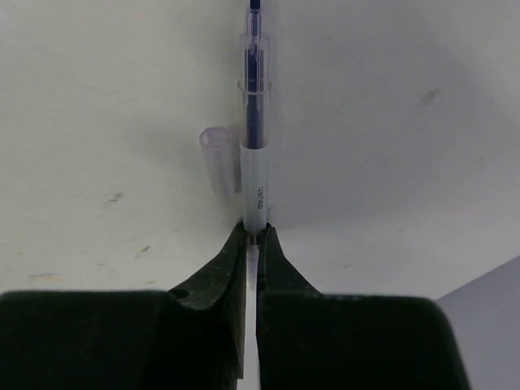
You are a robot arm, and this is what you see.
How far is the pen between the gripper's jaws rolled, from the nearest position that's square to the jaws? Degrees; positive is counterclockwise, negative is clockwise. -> -2
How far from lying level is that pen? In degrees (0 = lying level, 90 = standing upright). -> 4°
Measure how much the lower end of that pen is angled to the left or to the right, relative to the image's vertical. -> 0°
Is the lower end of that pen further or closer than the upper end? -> further
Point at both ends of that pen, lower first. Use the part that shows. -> <255, 238> and <254, 0>
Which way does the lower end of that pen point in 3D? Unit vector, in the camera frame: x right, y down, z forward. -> [-0.01, 0.72, 0.70]
